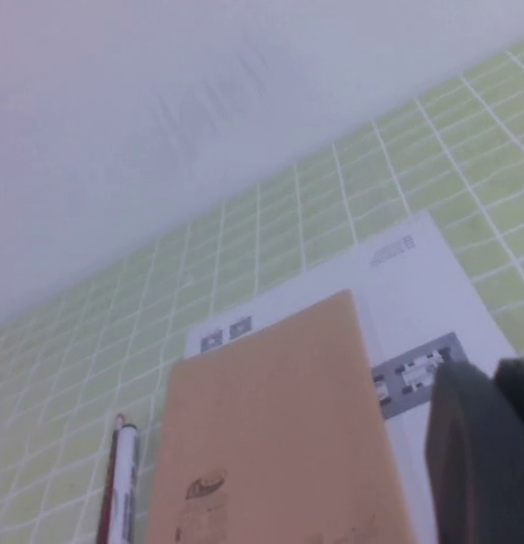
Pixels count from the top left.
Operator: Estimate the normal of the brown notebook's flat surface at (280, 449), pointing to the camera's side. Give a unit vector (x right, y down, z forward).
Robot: [-0.48, -0.76, -0.45]
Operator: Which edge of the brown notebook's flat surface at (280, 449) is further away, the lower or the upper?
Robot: Upper.
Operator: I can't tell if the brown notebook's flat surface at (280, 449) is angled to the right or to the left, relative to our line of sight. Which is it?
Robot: Left.
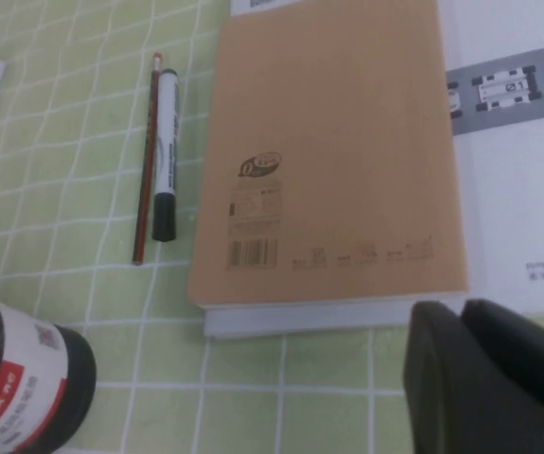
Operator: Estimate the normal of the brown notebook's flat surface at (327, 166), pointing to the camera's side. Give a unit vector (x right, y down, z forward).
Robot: [-0.32, -0.45, -0.83]
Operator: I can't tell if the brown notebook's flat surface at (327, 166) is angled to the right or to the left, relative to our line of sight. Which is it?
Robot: Left.
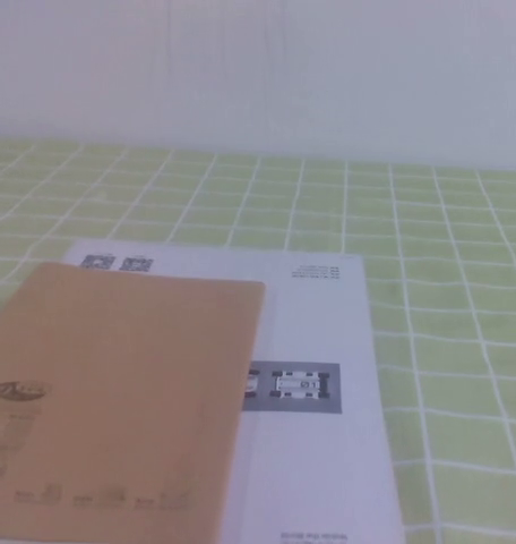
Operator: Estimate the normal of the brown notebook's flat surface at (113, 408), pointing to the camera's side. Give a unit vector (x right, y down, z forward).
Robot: [0.04, -0.88, -0.47]
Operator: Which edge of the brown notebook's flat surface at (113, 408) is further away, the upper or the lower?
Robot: Upper.
